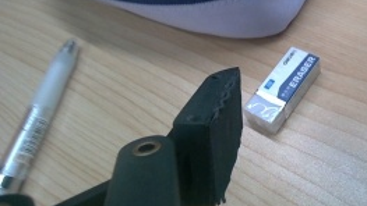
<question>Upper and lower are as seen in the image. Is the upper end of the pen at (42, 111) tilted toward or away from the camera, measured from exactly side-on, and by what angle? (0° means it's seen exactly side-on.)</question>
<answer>27 degrees away</answer>
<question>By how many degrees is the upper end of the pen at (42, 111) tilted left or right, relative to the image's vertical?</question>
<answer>24 degrees right</answer>
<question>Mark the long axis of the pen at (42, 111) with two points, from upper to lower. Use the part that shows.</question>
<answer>(73, 39) and (4, 194)</answer>
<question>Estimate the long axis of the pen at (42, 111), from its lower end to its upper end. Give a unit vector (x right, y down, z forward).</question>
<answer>[0.08, -0.86, 0.51]</answer>
